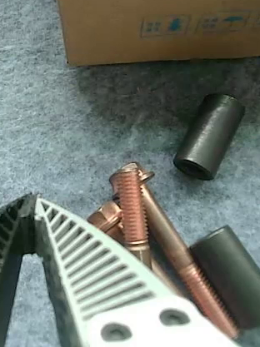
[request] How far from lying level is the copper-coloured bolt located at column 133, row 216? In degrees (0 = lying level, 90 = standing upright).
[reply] 13°
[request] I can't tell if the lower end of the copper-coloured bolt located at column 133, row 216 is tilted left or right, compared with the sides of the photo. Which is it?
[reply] right
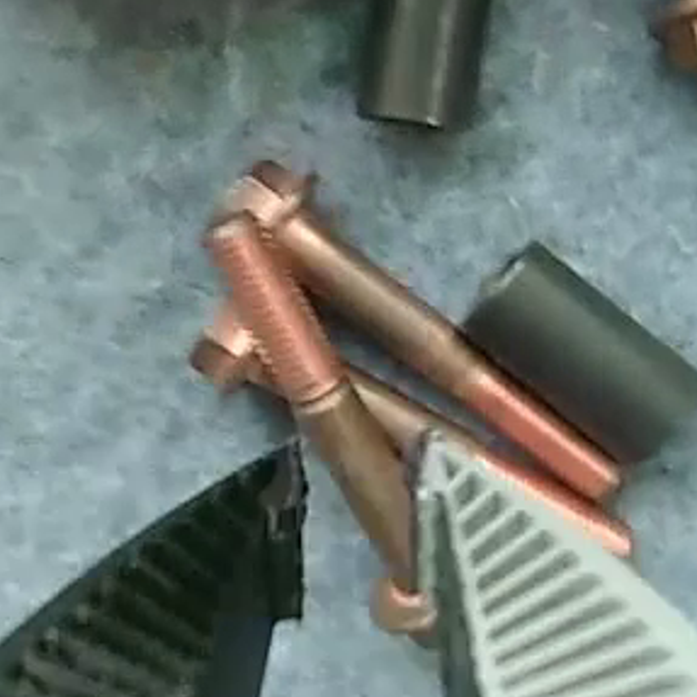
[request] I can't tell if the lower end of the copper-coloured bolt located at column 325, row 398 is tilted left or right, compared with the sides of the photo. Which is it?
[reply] right
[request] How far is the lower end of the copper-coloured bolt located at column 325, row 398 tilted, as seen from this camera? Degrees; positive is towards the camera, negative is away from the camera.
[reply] -21
